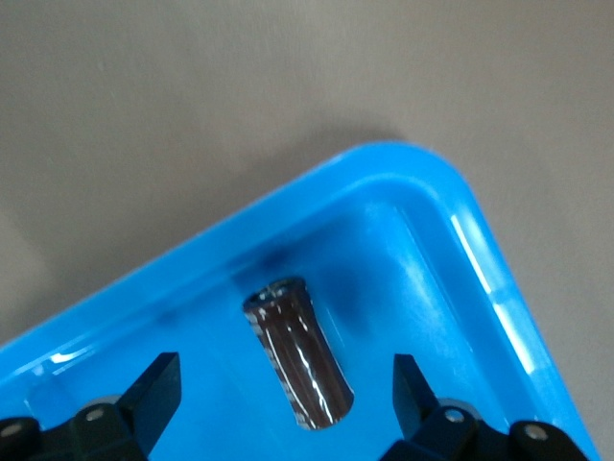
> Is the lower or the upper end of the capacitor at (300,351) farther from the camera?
The lower end.
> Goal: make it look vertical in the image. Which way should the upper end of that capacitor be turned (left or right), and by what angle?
Turn it right by 22°.
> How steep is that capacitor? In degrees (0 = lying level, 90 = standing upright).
0°.
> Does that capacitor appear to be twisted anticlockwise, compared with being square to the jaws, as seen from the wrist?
Yes.
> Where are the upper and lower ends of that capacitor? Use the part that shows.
(272,283) and (330,426)
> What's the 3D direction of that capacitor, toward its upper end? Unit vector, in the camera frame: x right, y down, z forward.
(-0.35, -0.93, -0.13)
